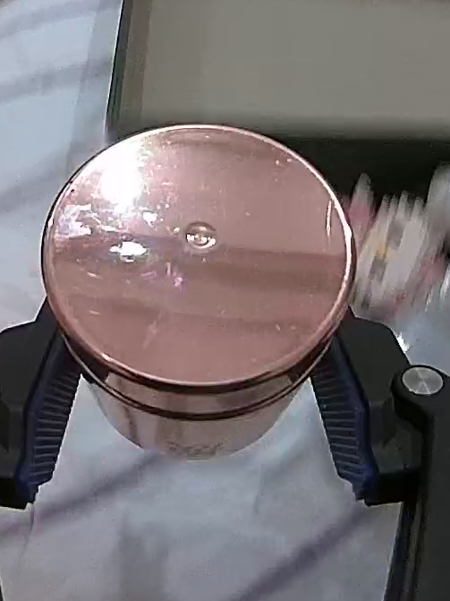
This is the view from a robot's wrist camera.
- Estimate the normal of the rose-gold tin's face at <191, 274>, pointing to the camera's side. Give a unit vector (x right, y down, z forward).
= (0.04, -0.41, -0.91)
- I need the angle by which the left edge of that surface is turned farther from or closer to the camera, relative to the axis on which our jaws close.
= 2° farther from the camera
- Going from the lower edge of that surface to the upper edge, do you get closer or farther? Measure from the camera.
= farther
